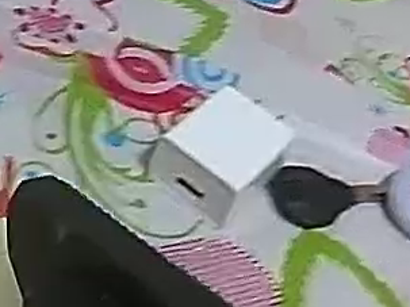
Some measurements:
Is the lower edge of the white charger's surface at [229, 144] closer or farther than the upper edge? Closer
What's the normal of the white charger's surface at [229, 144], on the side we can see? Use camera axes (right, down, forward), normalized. x=0.28, y=-0.64, z=-0.72
